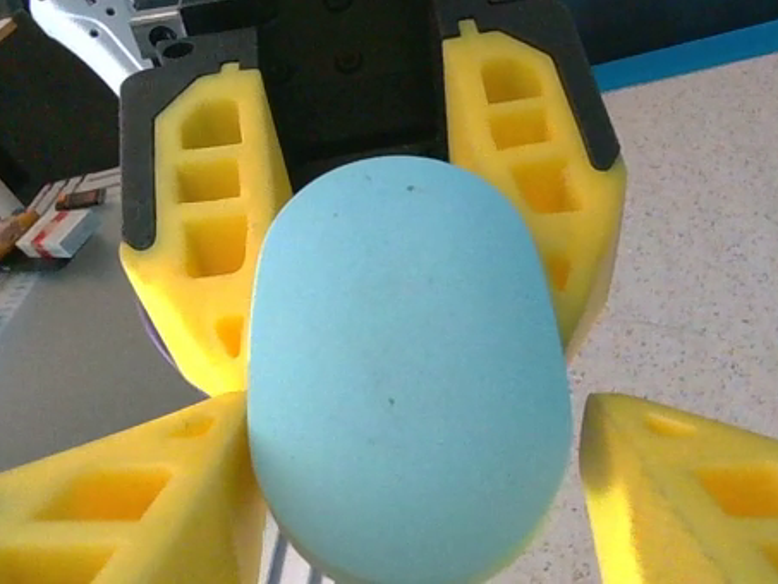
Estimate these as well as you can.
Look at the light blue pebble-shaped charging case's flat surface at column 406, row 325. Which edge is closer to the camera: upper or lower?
Lower.
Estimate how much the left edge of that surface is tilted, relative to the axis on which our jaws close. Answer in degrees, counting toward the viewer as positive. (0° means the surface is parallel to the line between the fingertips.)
1
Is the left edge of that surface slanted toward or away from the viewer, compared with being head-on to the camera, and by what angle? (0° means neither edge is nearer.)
1 deg away.
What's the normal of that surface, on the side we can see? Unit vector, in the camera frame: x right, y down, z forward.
[-0.03, -0.44, -0.90]
